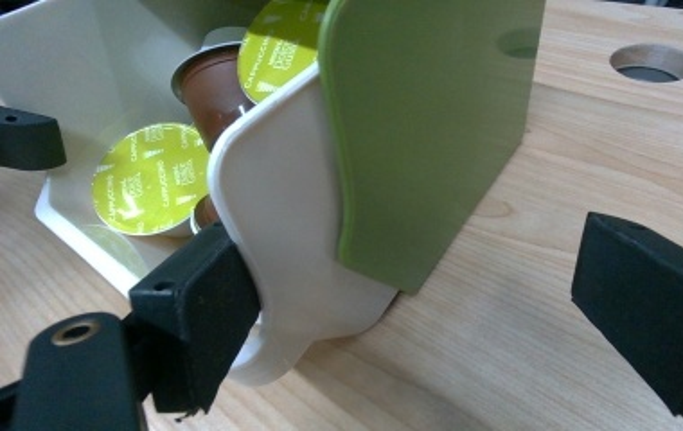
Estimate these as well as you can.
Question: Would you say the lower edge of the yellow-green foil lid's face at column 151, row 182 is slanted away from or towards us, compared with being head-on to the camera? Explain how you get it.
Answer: Normal (right, down, forward): (-0.04, -0.31, -0.95)
Result: towards

